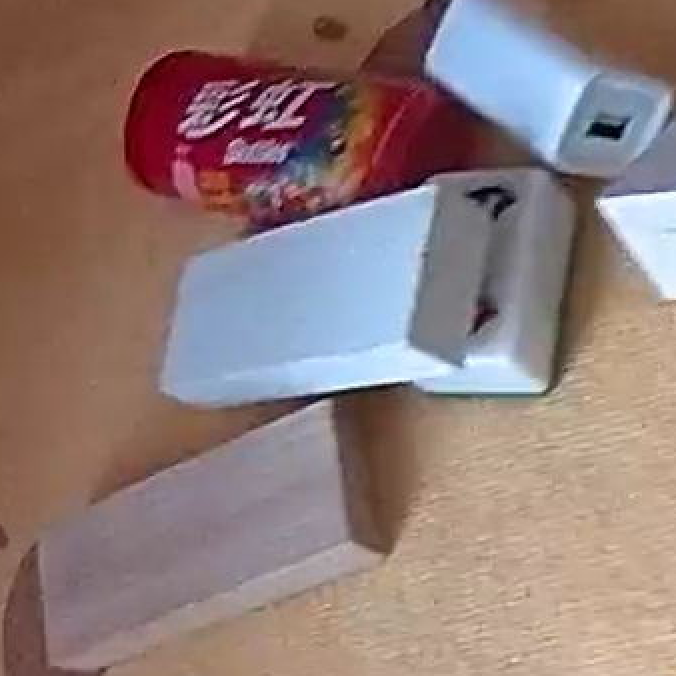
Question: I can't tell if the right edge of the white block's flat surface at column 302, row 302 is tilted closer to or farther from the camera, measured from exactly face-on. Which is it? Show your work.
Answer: Normal (right, down, forward): [-0.78, -0.28, -0.56]
Result: closer to the camera

